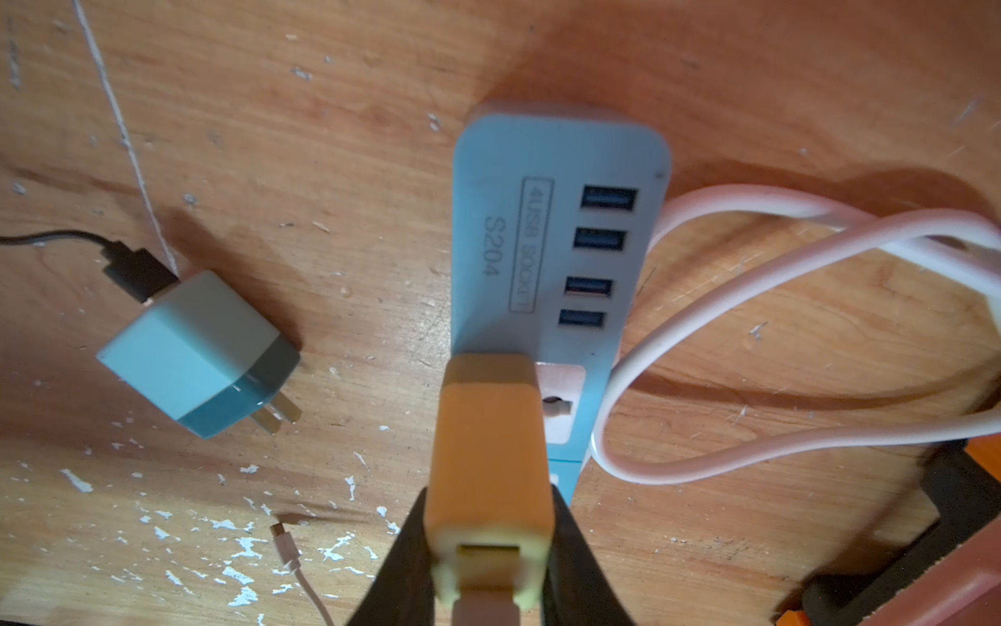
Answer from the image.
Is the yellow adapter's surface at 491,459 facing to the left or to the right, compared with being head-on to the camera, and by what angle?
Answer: 0°
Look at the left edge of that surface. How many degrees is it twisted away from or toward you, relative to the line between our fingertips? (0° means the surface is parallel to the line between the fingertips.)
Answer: 0°
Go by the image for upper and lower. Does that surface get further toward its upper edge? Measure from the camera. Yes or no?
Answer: yes
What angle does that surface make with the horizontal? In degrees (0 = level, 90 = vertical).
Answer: 81°
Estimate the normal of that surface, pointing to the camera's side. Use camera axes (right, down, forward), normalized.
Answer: [0.02, -0.74, -0.67]
